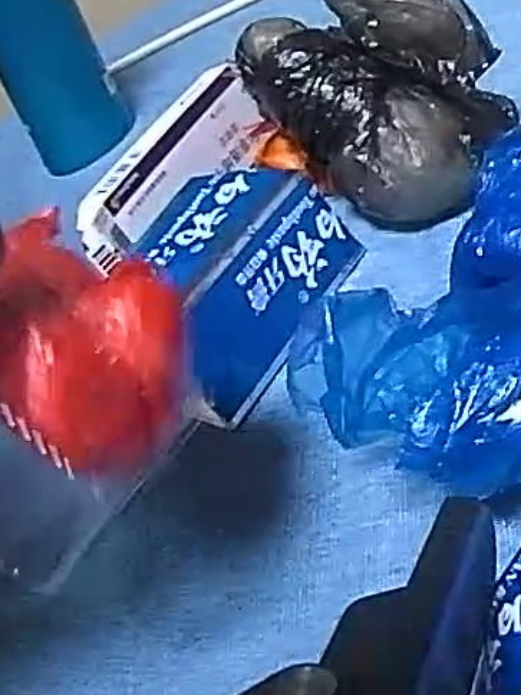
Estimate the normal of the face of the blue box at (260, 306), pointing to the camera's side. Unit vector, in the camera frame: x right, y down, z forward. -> (0.53, -0.07, -0.84)
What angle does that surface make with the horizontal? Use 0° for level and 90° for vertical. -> 73°.
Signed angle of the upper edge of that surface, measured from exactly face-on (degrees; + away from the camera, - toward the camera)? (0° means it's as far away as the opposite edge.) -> 7
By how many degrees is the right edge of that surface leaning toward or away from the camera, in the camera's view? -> Away by 33°.
